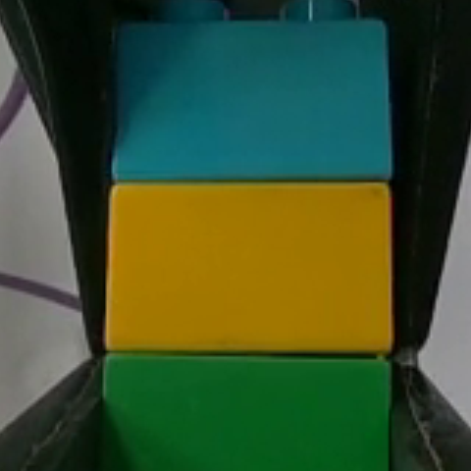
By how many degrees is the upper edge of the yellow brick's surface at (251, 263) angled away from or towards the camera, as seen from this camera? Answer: away by 6 degrees
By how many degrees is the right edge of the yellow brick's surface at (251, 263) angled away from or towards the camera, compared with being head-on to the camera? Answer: towards by 3 degrees
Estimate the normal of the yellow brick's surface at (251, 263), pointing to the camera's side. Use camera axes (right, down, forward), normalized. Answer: [-0.07, -0.13, -0.99]
